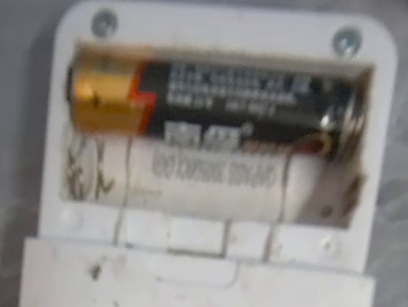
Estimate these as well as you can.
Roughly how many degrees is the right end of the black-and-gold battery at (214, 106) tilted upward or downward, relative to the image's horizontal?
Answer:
7 degrees down
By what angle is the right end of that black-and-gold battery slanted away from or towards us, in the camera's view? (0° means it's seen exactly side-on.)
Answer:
3 degrees towards
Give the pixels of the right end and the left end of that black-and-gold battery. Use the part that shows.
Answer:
(364, 123) and (68, 89)
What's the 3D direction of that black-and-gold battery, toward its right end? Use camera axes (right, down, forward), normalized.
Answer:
(0.99, 0.12, -0.07)
